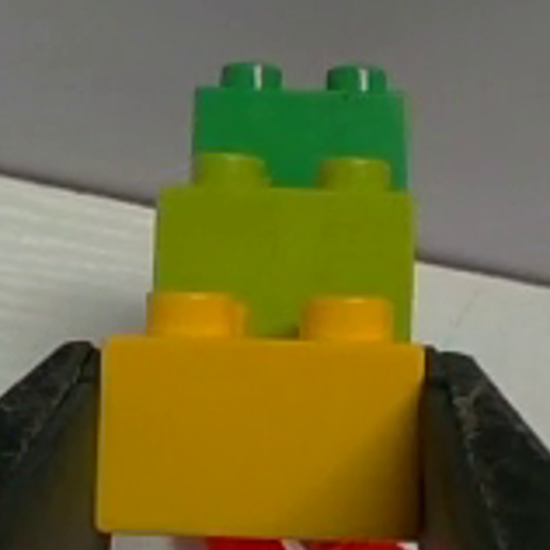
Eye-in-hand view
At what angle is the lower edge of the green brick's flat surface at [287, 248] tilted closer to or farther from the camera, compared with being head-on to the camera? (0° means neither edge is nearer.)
closer by 10 degrees
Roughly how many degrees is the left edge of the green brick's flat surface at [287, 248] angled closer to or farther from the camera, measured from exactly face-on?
farther by 8 degrees
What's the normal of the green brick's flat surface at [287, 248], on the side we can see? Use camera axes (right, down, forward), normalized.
[-0.14, -0.16, -0.98]
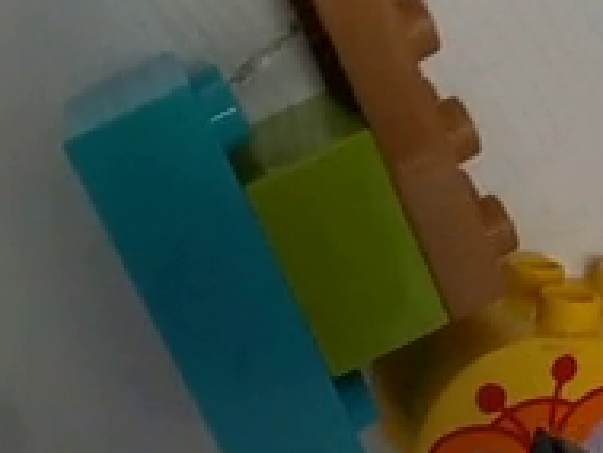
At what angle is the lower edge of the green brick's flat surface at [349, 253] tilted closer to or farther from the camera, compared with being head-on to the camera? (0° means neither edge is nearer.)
farther by 18 degrees
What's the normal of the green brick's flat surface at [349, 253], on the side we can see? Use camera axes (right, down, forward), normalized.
[0.16, 0.28, -0.95]
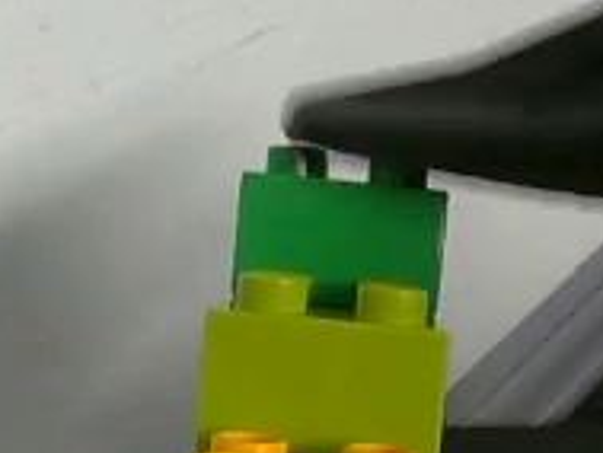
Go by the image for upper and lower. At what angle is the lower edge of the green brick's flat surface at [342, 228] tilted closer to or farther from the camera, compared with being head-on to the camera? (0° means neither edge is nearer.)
closer by 20 degrees
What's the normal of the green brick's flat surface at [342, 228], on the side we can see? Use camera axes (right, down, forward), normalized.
[-0.01, -0.34, -0.94]
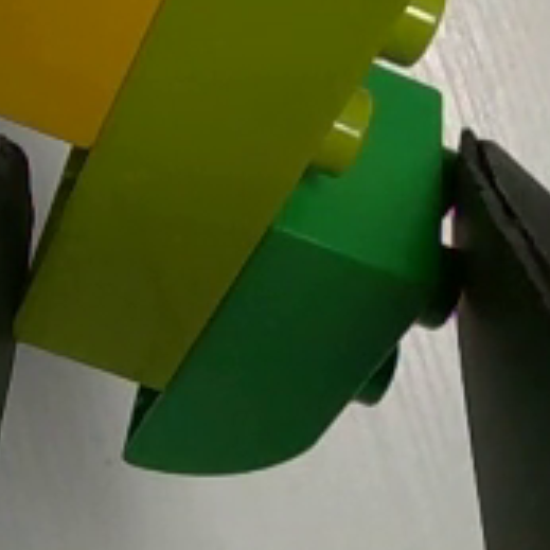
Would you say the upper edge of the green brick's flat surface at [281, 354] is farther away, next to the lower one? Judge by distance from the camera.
no
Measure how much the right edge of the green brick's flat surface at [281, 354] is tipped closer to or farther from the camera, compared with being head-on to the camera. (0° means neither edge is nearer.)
closer by 7 degrees
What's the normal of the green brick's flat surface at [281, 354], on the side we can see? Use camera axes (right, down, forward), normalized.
[-0.08, 0.72, -0.69]
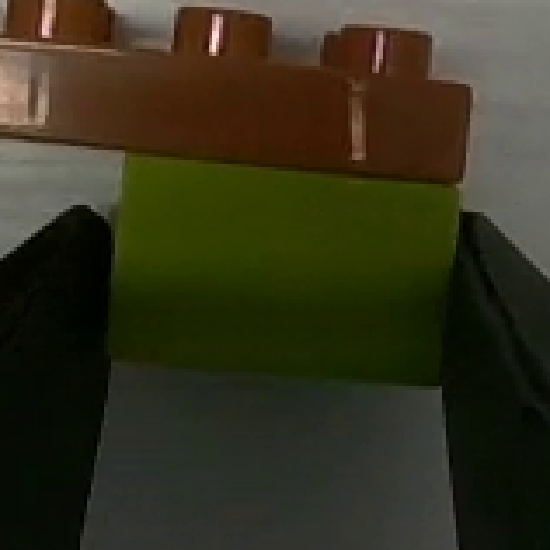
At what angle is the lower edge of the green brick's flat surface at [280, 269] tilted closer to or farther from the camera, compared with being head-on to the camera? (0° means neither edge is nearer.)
farther by 10 degrees
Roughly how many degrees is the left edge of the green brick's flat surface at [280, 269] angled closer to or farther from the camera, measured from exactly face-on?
closer by 2 degrees
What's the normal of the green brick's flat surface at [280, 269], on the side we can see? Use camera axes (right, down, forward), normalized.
[0.03, 0.17, -0.98]
